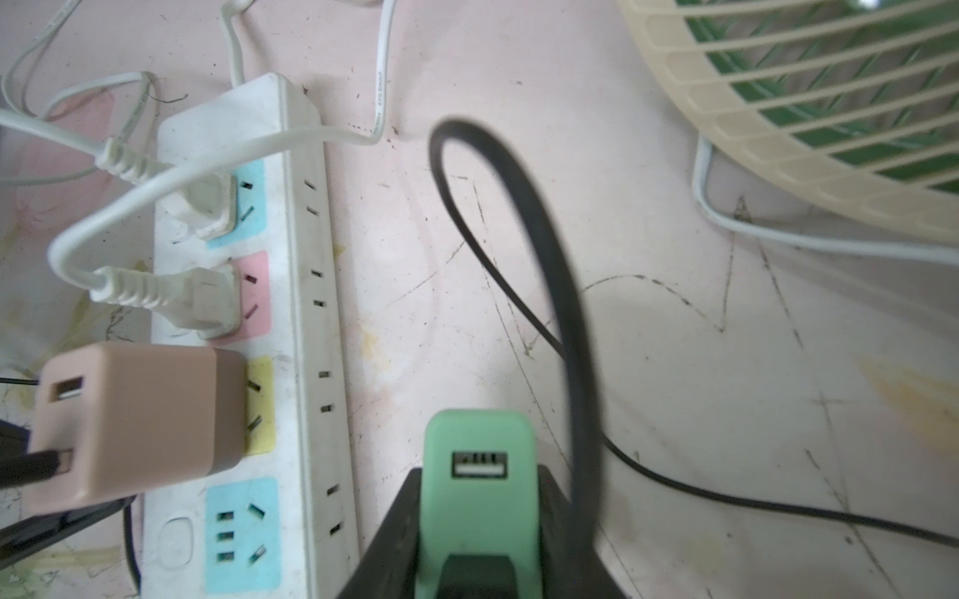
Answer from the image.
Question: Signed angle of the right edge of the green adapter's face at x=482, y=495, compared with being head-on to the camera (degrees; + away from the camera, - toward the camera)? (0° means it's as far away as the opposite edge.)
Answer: 2

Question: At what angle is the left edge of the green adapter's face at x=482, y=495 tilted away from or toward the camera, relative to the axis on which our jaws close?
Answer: 1° toward

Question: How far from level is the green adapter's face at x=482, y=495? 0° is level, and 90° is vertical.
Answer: 17°

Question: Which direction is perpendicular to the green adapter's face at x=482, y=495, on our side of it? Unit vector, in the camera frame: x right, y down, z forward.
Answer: (0.02, -0.36, -0.93)

